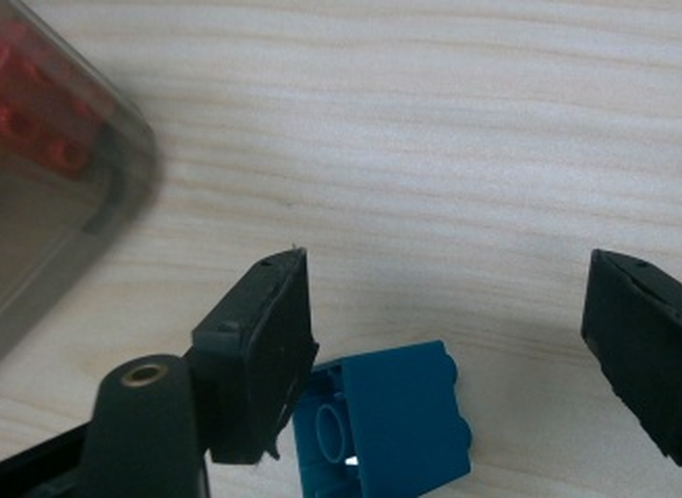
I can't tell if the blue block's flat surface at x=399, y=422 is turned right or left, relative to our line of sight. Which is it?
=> right
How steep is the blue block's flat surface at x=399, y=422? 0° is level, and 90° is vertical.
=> 40 degrees
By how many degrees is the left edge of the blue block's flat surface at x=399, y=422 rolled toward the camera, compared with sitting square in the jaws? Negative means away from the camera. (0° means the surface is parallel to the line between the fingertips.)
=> 34
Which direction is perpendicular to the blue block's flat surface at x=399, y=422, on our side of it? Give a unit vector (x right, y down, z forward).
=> x=0.44, y=-0.28, z=-0.85
